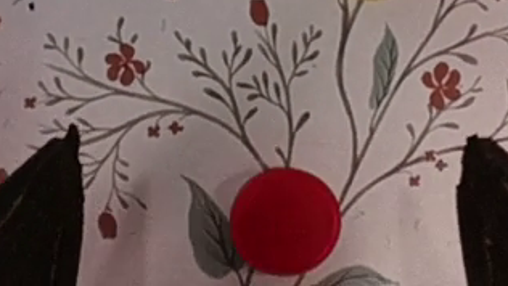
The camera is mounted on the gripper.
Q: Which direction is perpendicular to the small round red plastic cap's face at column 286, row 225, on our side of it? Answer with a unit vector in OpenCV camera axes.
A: (0.08, -0.11, -0.99)
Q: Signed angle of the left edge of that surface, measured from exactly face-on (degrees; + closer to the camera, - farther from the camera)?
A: 8
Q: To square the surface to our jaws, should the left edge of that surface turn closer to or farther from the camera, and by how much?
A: Turn it 6° farther from the camera.
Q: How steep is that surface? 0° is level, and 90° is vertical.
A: 2°.
